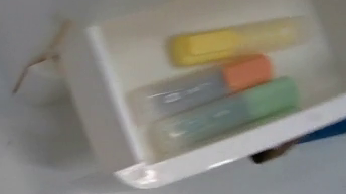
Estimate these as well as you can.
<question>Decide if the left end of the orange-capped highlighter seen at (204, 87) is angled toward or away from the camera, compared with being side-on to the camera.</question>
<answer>toward</answer>
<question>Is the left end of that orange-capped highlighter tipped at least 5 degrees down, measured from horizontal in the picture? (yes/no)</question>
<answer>yes</answer>
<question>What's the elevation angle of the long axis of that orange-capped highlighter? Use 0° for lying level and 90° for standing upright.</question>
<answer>2 degrees</answer>
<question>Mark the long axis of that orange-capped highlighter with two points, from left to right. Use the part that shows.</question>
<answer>(144, 106) and (272, 65)</answer>
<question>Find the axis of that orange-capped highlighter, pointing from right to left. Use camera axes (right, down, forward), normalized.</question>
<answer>x=-0.81, y=0.24, z=-0.53</answer>
